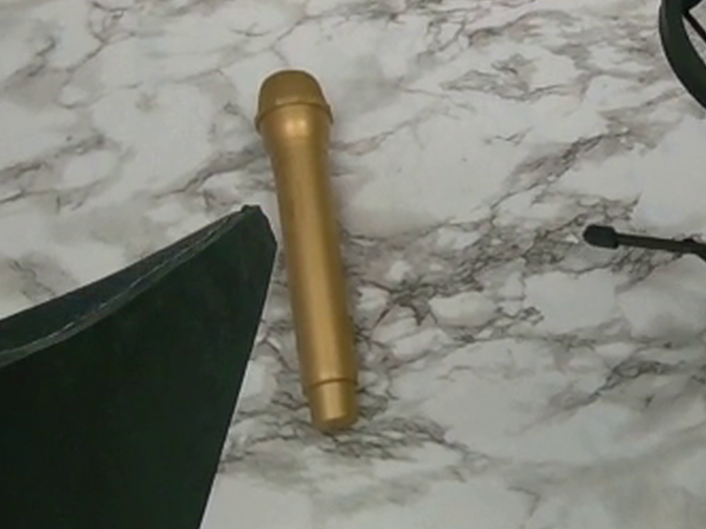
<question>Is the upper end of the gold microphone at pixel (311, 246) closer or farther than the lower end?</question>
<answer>Farther.</answer>
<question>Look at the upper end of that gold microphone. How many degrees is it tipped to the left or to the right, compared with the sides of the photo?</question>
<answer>8 deg left.</answer>
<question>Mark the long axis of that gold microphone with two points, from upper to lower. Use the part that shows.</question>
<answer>(286, 70) and (339, 428)</answer>
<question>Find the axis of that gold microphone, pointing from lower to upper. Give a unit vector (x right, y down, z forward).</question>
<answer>x=-0.17, y=-0.91, z=0.39</answer>
